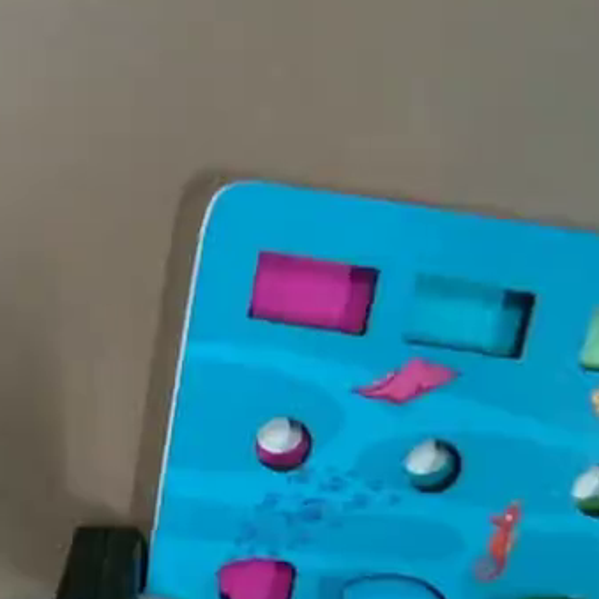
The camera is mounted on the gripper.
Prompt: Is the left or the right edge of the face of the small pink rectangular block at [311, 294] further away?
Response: the right edge

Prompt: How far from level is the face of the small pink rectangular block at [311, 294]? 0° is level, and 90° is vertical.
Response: 1 degree

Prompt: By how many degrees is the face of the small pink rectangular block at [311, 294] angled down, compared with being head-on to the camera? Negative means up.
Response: 7

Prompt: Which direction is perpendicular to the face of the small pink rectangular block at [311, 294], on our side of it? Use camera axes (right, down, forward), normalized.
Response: (0.19, 0.13, -0.97)

